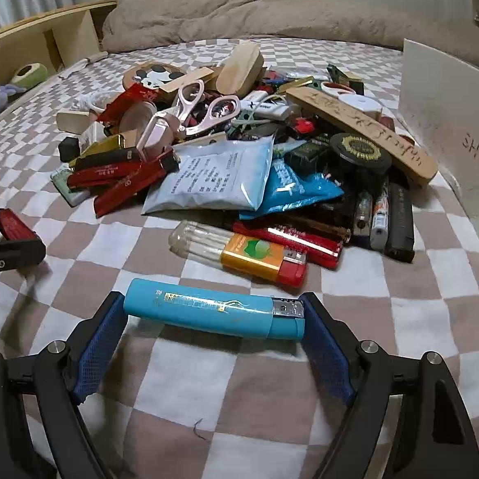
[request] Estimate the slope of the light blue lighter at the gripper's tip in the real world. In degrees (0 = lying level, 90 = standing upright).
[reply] 5°.
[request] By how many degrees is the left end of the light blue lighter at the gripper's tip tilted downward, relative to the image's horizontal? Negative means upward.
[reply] -9
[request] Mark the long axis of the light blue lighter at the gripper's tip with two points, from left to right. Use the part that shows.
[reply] (125, 294) and (305, 323)
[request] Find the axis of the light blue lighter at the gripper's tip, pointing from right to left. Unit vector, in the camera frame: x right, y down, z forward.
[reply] x=-0.99, y=-0.12, z=0.06
